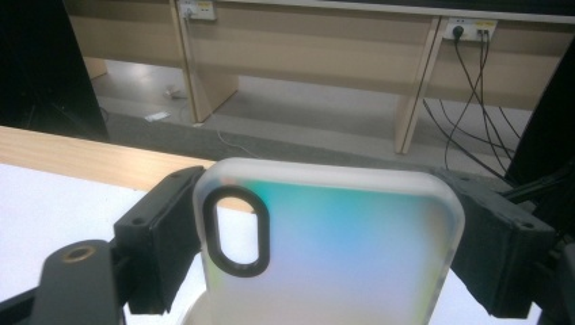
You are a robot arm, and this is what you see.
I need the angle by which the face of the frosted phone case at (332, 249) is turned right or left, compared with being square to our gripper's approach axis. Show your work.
Normal (right, down, forward): (-0.10, 0.40, -0.91)
Fingers: (0.00, -0.31, 0.95)
Result: 6° left

